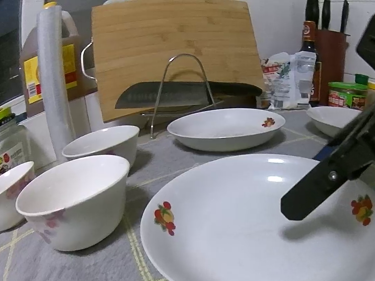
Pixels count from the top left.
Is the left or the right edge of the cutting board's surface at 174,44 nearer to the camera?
Left.
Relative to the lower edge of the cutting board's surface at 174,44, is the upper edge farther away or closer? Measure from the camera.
Farther away.
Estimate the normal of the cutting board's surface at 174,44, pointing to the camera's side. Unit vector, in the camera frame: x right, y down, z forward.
(0.34, -0.09, -0.94)
